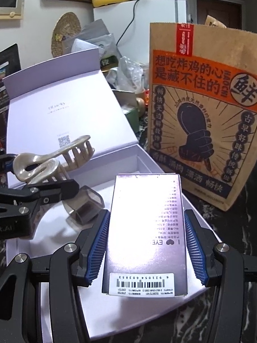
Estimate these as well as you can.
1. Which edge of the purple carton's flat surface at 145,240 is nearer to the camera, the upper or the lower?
Lower.
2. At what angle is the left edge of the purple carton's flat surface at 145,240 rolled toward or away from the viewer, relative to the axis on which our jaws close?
Away by 3°.
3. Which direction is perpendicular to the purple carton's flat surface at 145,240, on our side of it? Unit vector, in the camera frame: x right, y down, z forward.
(-0.13, -0.62, -0.78)
